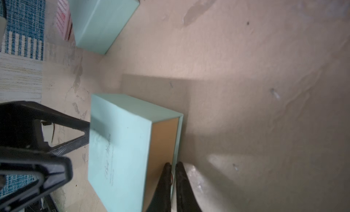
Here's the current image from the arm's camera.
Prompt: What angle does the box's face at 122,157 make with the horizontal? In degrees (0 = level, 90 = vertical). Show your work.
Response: Normal (right, down, forward): (-0.57, 0.05, -0.82)
Up: (-0.54, 0.01, -0.84)
Result: 3 degrees

